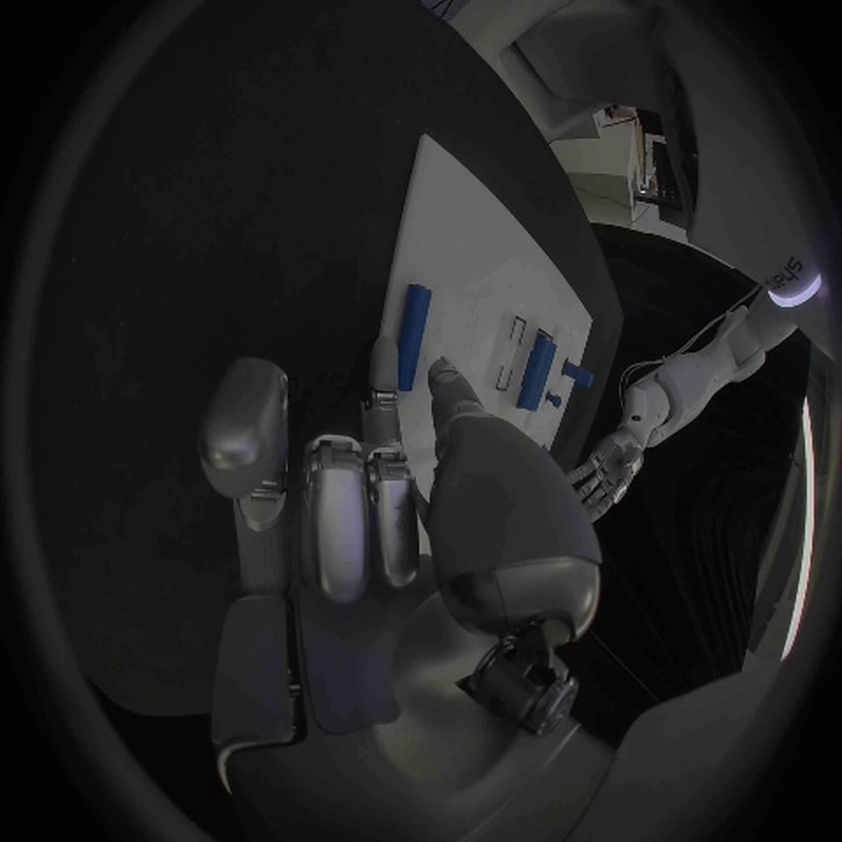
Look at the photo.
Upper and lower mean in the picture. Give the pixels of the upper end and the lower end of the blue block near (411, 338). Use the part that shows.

(420, 285) and (403, 390)

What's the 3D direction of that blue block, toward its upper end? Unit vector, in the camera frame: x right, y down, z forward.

(0.21, -0.90, -0.39)

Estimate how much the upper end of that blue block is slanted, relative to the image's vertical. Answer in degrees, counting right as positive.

9

